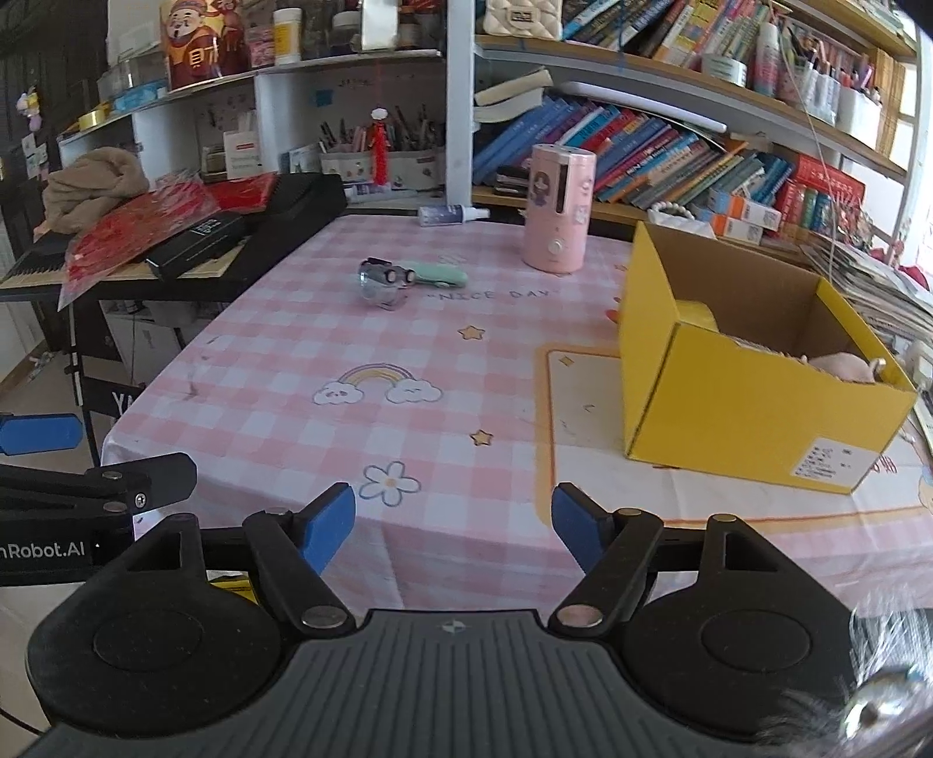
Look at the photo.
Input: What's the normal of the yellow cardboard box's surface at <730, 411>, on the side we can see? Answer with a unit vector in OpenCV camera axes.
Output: (-0.25, 0.60, -0.76)
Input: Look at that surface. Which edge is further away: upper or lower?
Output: the lower edge
